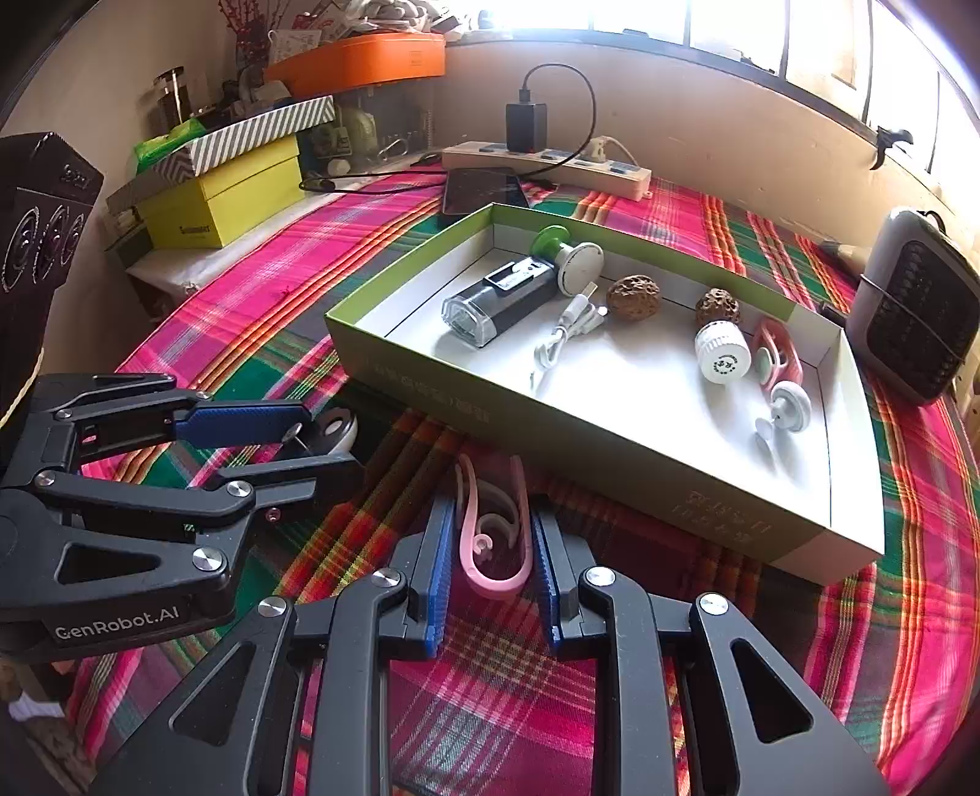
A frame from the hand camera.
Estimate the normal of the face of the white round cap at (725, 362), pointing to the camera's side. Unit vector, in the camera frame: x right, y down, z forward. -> [-0.22, 0.71, -0.67]
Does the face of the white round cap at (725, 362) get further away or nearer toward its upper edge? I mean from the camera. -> nearer
